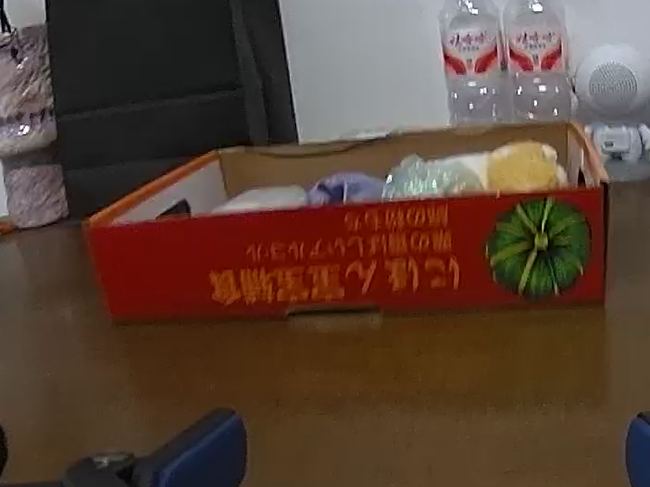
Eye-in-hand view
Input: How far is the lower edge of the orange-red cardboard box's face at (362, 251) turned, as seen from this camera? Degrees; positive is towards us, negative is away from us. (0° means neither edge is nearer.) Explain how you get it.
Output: Normal (right, down, forward): [-0.24, 0.37, -0.90]
Result: -23
